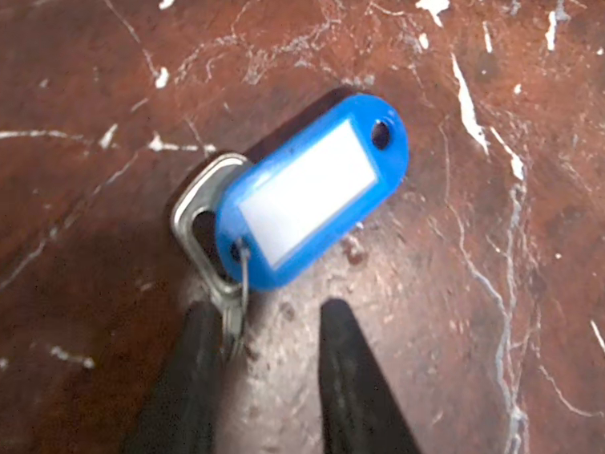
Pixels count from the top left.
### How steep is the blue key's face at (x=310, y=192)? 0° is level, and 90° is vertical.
2 deg

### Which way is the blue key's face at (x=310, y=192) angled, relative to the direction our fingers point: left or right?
Right

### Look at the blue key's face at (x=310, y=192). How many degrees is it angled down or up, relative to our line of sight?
5 deg down

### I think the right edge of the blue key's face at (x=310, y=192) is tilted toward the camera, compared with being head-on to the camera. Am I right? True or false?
False

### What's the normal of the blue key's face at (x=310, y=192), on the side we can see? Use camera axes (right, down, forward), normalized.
x=0.41, y=0.13, z=-0.90

